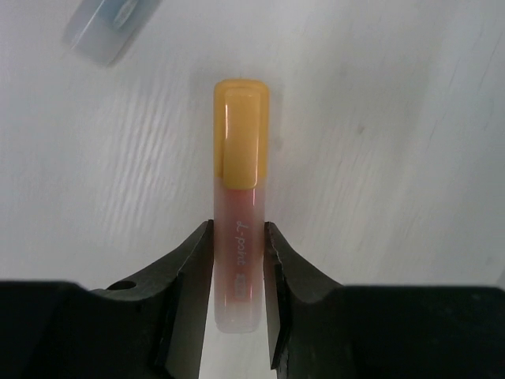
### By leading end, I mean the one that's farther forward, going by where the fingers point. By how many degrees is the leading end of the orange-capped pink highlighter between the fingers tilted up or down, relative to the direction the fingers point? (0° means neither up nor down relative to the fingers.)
Up by 46°.

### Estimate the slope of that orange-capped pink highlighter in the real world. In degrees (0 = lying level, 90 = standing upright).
8°.

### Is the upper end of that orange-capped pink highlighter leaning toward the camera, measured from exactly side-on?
Yes.

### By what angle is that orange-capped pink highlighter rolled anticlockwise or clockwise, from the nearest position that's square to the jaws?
Clockwise by 3°.

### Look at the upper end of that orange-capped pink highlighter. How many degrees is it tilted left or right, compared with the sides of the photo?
Right by 2°.

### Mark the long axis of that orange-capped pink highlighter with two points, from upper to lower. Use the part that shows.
x=244, y=79 and x=234, y=332

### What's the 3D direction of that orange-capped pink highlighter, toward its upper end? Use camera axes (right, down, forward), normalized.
(0.05, -0.99, -0.10)

